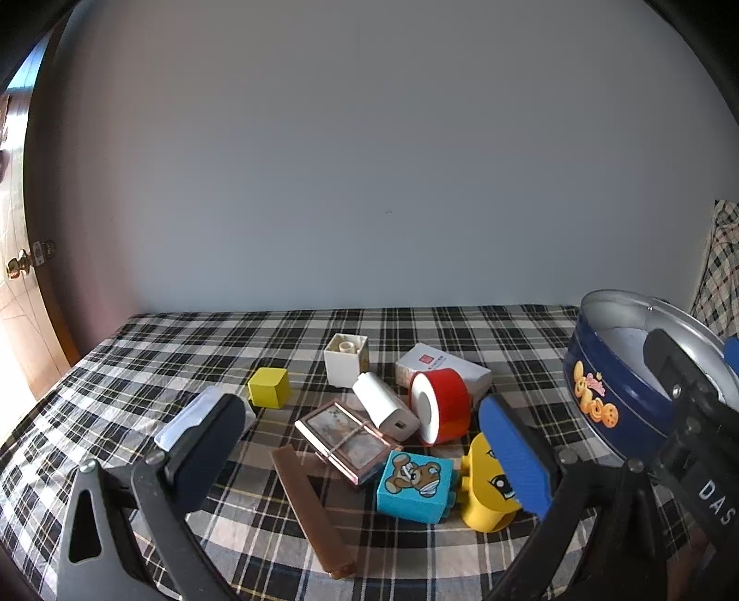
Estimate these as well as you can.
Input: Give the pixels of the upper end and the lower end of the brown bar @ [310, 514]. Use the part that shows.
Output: [280, 447] and [346, 577]
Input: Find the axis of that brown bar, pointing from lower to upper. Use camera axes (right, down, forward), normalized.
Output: [-0.50, -0.30, 0.81]
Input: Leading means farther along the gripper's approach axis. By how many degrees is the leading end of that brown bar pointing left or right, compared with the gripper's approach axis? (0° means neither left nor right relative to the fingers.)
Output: 28° left
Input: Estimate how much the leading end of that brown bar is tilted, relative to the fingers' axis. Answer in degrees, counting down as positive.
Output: -7
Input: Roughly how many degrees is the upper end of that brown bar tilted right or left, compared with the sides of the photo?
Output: 27° left
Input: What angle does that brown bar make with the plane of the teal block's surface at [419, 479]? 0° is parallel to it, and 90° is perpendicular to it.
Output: 4°
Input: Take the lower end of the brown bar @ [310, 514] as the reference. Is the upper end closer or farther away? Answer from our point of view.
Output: farther away
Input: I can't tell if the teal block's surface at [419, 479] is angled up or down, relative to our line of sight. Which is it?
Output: up
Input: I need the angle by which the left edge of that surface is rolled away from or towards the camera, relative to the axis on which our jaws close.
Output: 4° away
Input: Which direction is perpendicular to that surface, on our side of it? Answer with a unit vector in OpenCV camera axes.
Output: [-0.05, -0.90, -0.44]
